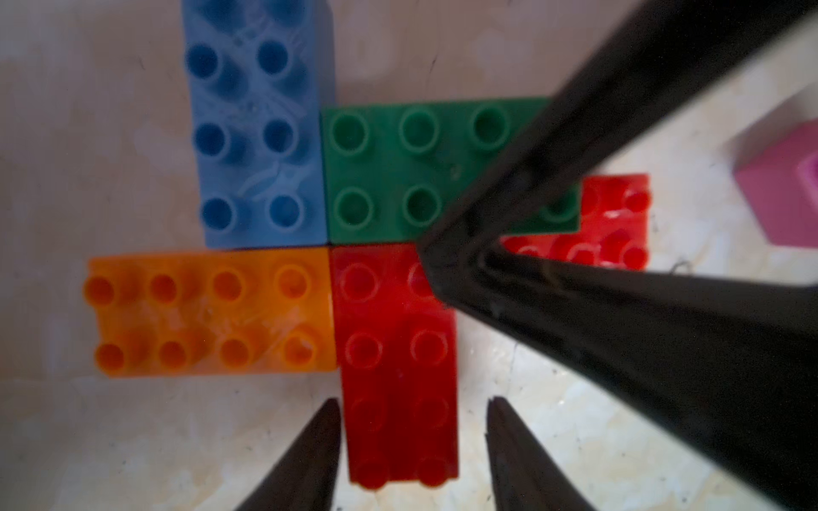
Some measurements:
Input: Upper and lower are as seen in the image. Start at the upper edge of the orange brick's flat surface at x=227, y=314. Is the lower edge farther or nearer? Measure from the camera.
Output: farther
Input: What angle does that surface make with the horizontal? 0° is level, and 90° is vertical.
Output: 1°
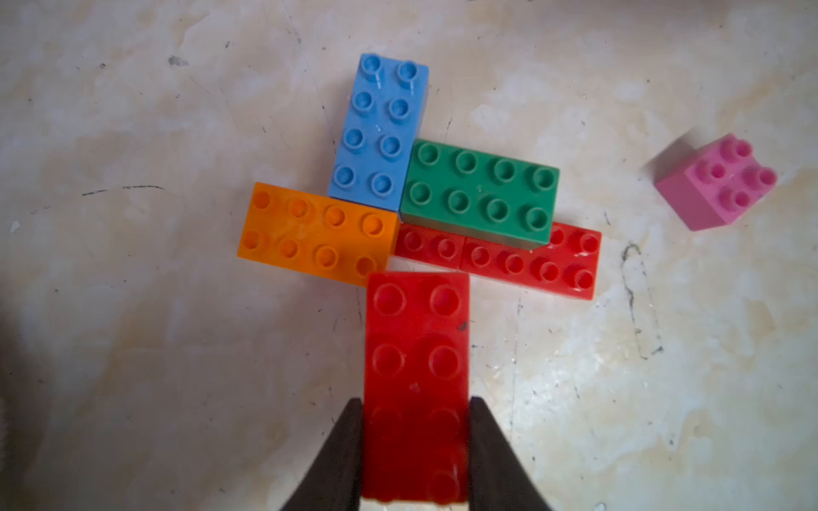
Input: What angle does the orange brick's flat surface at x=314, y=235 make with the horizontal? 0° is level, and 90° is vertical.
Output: 3°
